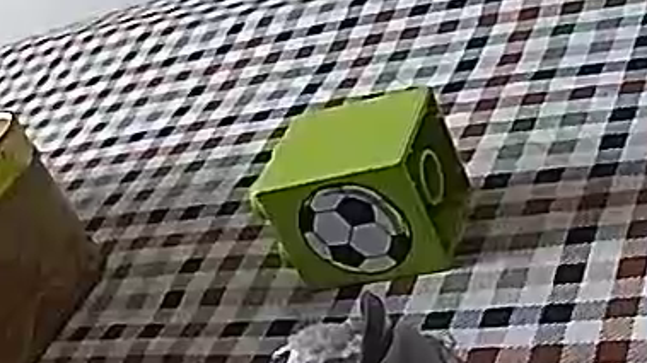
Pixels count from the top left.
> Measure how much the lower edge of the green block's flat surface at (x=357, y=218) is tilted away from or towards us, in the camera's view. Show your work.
Normal (right, down, forward): [-0.25, 0.59, -0.77]
Result: 39° away.
